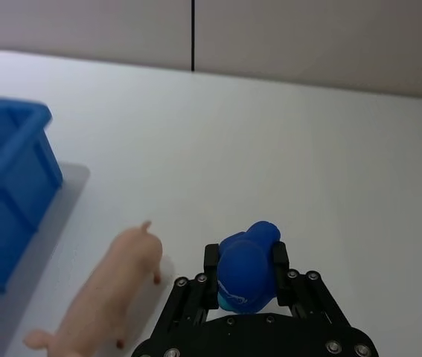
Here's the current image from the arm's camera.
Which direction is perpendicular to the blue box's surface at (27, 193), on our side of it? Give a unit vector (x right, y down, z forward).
[0.99, 0.11, 0.09]
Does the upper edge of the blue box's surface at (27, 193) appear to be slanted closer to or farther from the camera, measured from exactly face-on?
closer
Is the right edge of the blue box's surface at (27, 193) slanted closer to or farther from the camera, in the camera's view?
farther
